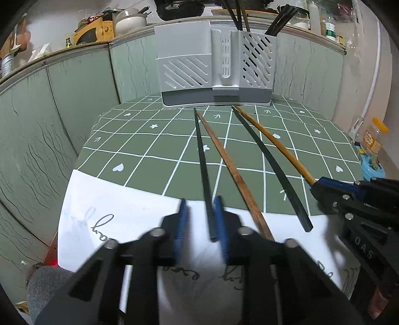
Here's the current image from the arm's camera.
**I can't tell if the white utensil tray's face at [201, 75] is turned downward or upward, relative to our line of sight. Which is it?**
Down

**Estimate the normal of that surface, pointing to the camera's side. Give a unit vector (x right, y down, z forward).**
(0.07, 0.66, -0.75)

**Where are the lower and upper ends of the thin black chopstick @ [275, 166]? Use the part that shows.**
[309, 231] and [231, 106]

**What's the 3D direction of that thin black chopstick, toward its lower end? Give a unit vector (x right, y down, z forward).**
(0.13, 0.66, -0.74)

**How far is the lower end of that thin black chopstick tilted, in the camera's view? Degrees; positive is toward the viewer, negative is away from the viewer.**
45

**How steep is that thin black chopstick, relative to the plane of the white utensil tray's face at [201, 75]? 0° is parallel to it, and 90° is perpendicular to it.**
87 degrees

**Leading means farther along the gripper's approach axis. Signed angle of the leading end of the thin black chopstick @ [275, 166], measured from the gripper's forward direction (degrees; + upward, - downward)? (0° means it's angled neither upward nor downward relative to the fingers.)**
28

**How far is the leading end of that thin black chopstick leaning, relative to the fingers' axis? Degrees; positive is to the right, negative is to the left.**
-8

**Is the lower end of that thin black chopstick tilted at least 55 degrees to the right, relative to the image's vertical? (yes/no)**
No

